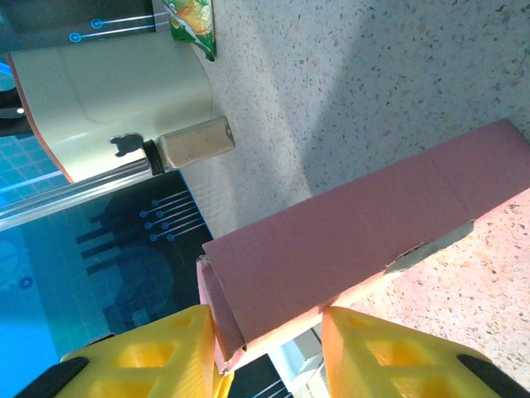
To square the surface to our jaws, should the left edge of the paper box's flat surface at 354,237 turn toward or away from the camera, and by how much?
turn it 8° away from the camera
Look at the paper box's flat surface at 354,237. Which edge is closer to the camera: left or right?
the left edge
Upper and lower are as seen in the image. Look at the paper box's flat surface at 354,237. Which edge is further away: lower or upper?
the upper edge
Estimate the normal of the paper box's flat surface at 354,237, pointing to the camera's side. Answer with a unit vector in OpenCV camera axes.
(0.11, -0.50, -0.86)
